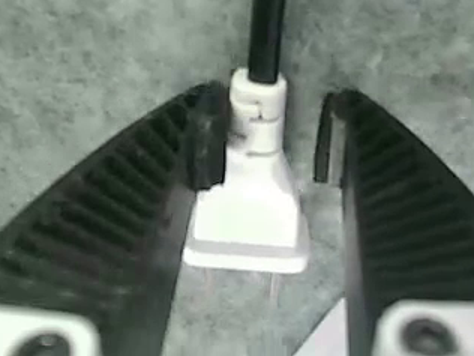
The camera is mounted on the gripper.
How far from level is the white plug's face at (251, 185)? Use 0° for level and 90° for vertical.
9 degrees
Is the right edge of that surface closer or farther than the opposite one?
closer
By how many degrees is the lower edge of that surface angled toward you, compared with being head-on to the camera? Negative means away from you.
-43
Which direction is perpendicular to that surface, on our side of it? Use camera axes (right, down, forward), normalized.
(-0.22, 0.66, -0.72)
